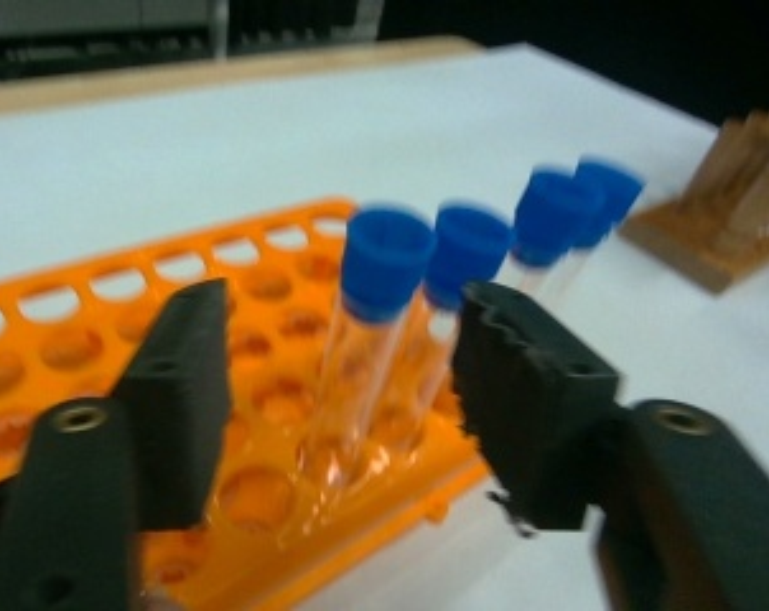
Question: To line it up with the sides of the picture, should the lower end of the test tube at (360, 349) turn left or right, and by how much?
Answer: turn it right by 16 degrees

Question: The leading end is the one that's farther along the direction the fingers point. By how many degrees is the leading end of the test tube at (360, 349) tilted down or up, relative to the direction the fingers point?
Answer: down by 64 degrees

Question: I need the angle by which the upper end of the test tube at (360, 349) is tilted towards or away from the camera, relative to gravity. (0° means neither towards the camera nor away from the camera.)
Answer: towards the camera by 2 degrees

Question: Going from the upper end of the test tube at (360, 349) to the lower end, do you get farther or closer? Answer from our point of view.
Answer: farther

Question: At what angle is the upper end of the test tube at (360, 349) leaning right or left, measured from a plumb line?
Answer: left by 1 degree

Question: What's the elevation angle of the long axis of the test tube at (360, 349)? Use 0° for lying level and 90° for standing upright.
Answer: 88 degrees

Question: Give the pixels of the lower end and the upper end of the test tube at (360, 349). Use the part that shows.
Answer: (319, 493) and (399, 209)

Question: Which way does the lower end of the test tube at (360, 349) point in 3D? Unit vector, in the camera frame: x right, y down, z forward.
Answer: x=-0.21, y=0.72, z=0.66

